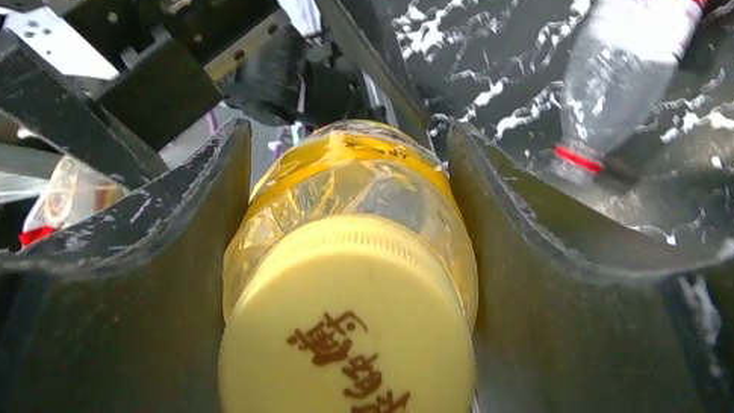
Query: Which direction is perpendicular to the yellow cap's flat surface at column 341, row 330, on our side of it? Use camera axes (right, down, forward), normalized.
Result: (-0.01, 0.23, -0.97)
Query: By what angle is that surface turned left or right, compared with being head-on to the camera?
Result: Left by 3 deg.
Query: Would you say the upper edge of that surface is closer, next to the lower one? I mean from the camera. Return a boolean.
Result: True
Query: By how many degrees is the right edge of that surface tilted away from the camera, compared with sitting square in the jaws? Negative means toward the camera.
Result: -1
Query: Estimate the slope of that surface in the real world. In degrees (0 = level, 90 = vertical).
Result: 48 deg.
